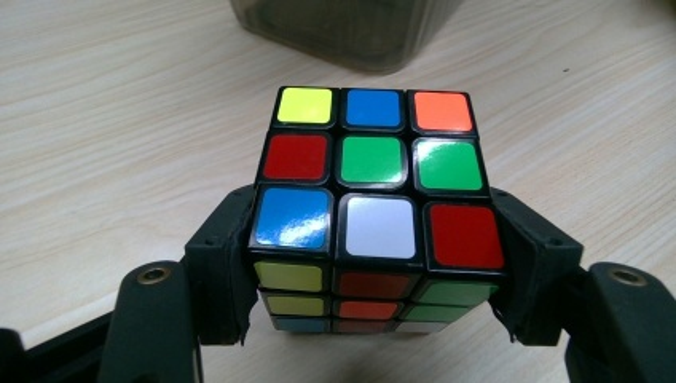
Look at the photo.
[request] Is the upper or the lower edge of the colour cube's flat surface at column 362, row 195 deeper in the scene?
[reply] Upper
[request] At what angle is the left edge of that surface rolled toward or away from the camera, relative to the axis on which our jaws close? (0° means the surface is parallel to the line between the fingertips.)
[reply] 1 degree toward
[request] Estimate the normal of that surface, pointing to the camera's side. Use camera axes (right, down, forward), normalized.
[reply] (0.01, -0.55, -0.84)
